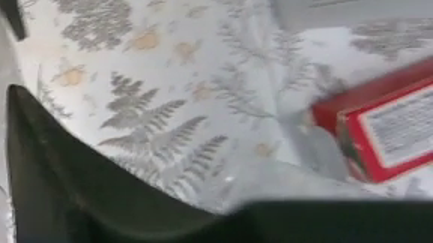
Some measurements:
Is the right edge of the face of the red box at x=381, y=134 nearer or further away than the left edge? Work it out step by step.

Normal (right, down, forward): [0.30, 0.07, -0.95]
Result: further away

